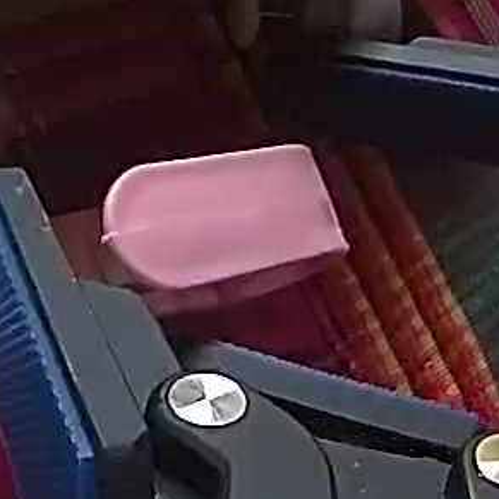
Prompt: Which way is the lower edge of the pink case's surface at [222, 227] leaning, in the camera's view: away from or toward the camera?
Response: Toward the camera.

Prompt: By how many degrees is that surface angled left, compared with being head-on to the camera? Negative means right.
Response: -43

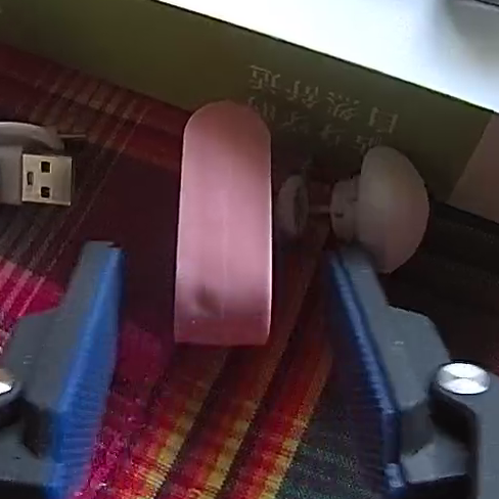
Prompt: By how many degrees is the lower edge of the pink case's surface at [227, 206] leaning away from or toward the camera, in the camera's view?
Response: 22 degrees toward the camera.

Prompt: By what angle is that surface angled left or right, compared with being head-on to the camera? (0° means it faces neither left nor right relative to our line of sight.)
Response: 2 degrees right.

